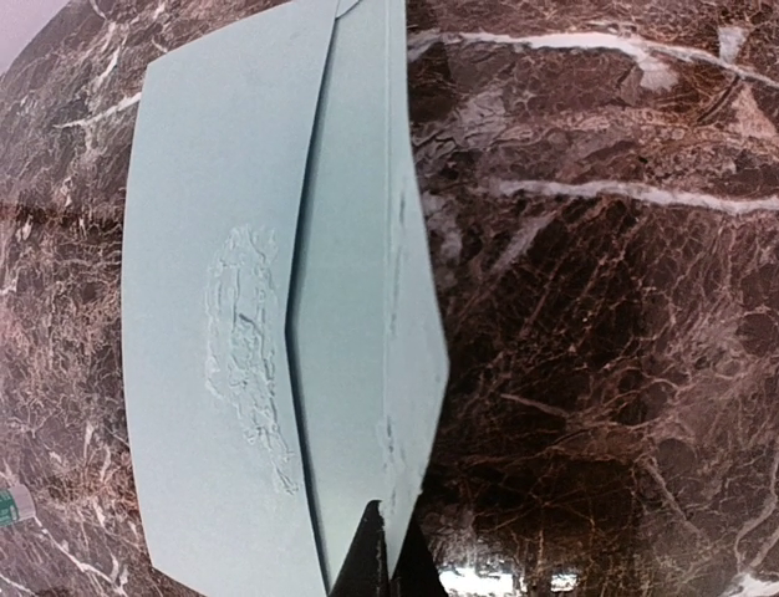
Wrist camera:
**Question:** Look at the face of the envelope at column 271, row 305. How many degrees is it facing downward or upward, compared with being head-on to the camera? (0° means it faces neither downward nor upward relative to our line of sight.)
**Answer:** downward by 1 deg

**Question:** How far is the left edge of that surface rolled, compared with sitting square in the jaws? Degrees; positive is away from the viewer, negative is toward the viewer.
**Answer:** 20

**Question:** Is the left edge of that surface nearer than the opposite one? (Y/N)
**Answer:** N

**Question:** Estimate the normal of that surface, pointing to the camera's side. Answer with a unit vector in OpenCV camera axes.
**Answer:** x=-0.34, y=0.00, z=-0.94

